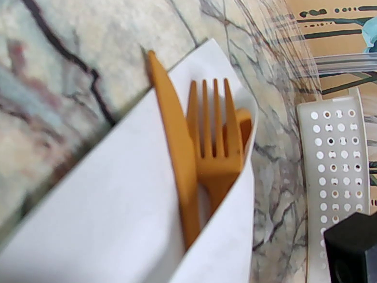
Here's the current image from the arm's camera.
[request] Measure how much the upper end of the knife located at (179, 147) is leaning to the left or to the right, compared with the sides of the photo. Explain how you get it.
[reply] Ends: upper (156, 49); lower (196, 248)
Result: left by 11°
